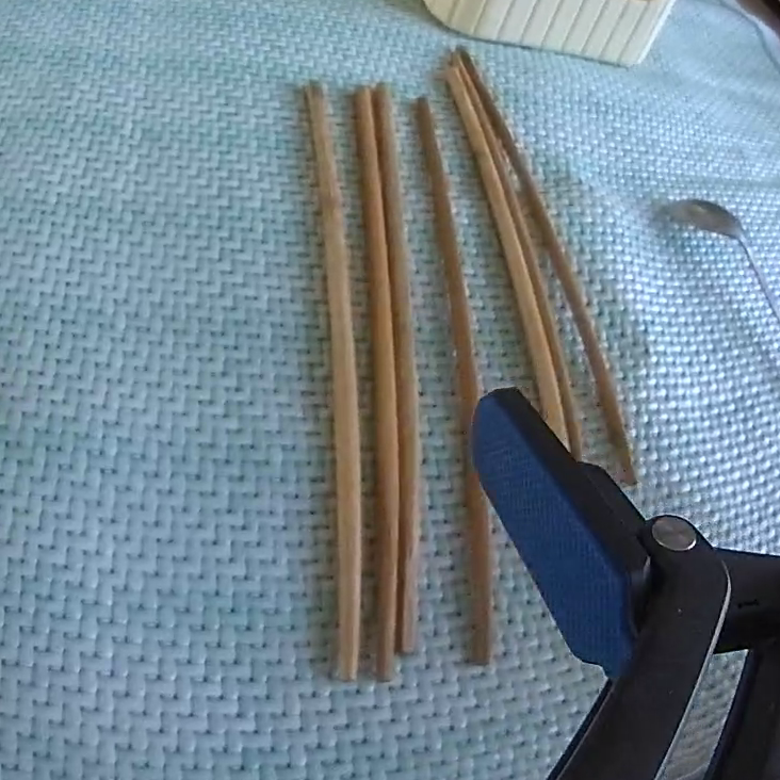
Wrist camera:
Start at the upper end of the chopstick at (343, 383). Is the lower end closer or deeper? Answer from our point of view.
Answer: Closer.
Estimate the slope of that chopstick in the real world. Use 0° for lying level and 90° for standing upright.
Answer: 1 deg.
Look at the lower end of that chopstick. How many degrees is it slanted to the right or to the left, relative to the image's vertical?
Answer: 3 deg right.
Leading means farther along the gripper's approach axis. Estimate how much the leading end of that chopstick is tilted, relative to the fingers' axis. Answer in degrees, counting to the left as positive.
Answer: -5
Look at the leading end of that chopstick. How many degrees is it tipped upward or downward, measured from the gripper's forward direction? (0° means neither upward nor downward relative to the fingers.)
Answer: 33 deg up.
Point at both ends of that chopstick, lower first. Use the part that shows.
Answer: (348, 679) and (318, 83)
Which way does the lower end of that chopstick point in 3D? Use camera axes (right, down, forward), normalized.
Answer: x=0.09, y=0.90, z=-0.43
